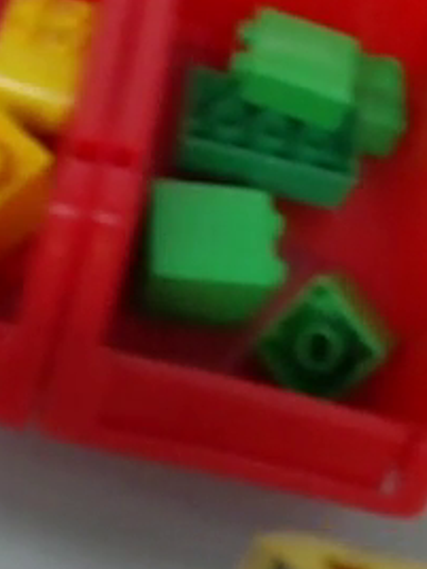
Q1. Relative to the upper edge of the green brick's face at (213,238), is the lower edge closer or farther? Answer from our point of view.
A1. Closer.

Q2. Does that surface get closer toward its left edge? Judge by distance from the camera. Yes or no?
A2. Yes.

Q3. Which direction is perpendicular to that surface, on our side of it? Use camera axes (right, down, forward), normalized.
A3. (0.25, -0.41, -0.88)

